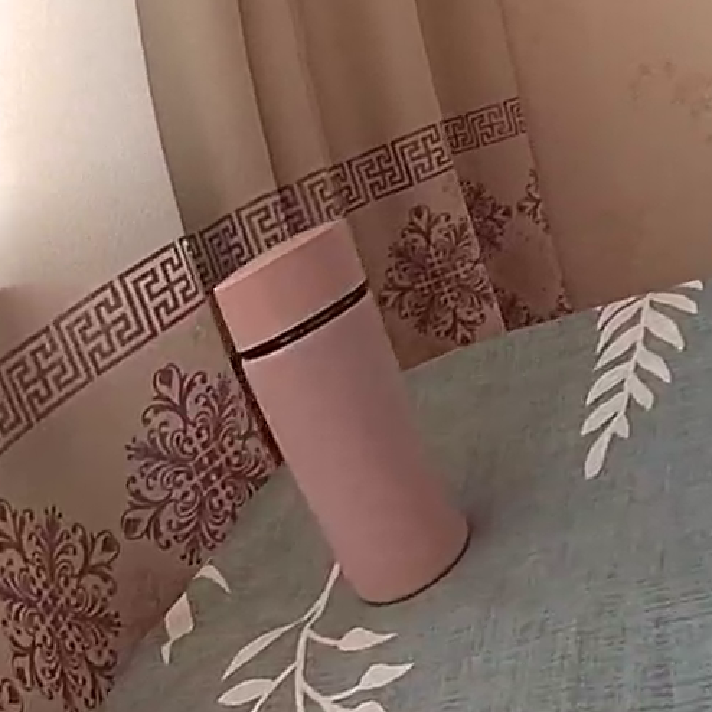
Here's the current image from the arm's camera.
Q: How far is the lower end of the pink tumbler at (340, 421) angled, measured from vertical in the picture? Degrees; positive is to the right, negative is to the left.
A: 21
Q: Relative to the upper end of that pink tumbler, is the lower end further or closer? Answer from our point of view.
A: further
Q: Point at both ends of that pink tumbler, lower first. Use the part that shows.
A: (416, 592) and (280, 245)
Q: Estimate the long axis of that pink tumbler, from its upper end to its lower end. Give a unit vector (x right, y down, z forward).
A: [0.38, 0.90, 0.22]
